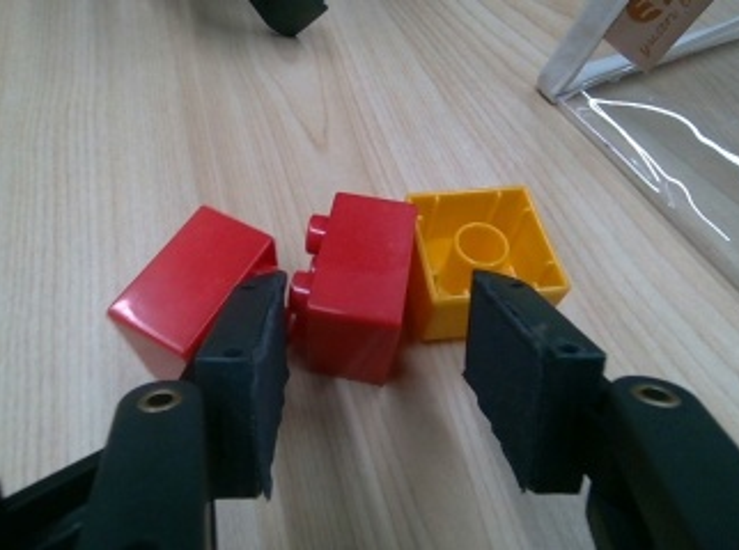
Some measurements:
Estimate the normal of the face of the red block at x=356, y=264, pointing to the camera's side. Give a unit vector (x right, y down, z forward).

[0.08, -0.57, -0.82]

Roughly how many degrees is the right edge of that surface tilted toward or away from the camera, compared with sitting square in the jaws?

1 deg away

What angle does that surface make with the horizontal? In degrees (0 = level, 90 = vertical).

2 deg

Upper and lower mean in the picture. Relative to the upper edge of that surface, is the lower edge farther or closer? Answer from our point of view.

closer

